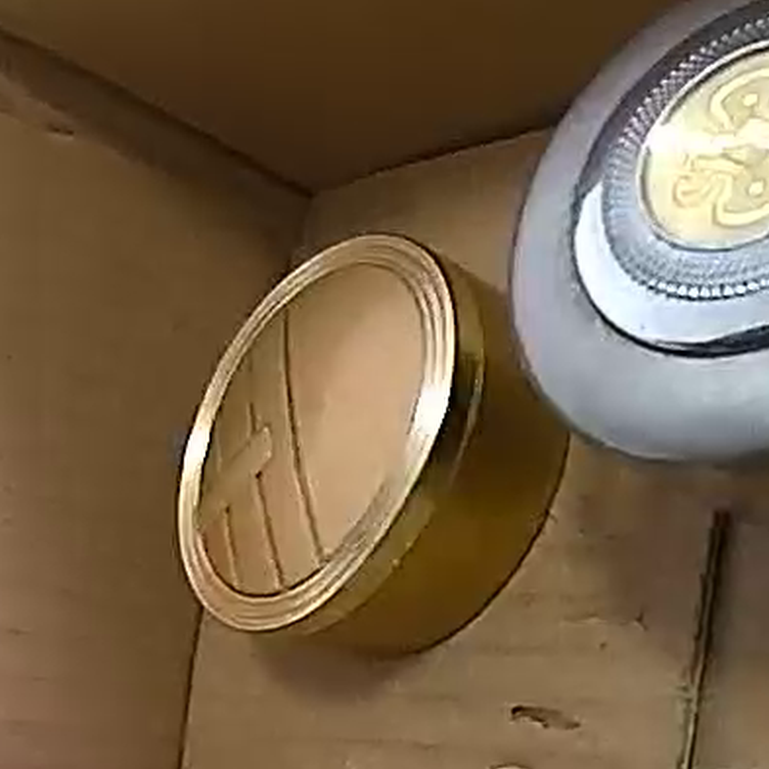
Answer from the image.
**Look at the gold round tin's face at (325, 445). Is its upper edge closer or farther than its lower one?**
Farther.

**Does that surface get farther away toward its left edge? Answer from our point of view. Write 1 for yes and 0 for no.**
1

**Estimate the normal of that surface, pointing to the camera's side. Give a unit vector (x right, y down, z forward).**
[-0.70, -0.32, -0.64]

